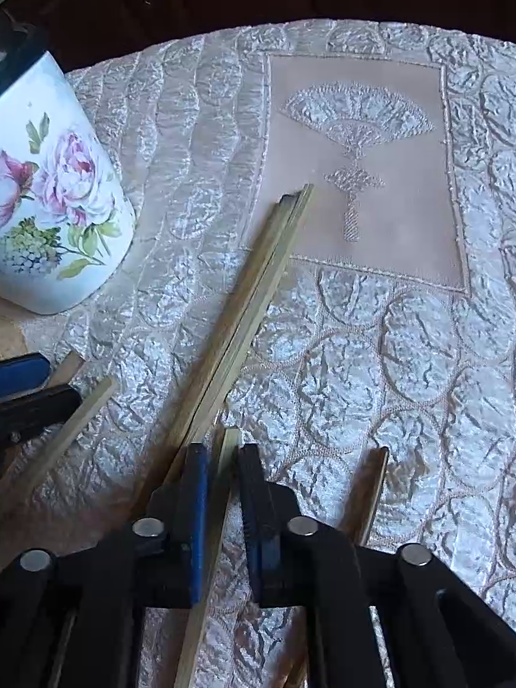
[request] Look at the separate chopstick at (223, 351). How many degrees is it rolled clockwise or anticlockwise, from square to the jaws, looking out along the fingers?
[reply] clockwise by 28 degrees
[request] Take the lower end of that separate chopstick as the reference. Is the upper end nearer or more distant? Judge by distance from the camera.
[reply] more distant
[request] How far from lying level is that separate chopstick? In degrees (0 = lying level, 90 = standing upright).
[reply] 0 degrees
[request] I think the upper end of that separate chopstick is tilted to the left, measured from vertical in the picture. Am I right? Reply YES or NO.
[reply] NO
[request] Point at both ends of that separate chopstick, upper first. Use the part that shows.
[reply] (305, 181) and (142, 520)
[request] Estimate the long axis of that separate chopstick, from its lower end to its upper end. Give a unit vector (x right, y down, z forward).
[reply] [0.40, -0.87, 0.28]
